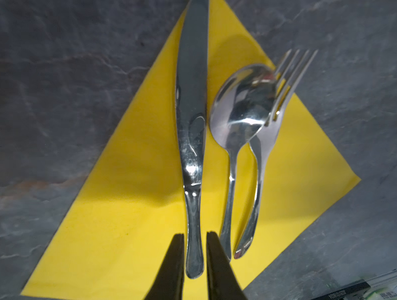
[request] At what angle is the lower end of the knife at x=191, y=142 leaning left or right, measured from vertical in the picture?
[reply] 0°
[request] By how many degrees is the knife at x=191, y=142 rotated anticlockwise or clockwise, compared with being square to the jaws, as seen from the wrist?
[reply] anticlockwise by 1°
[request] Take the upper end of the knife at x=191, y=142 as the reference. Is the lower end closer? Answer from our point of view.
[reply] no
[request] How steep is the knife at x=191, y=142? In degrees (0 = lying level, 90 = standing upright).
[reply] 1°
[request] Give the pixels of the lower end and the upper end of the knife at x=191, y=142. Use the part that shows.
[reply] x=193, y=278 and x=191, y=0
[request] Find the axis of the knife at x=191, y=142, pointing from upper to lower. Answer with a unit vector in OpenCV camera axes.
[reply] (-0.01, 0.89, 0.46)
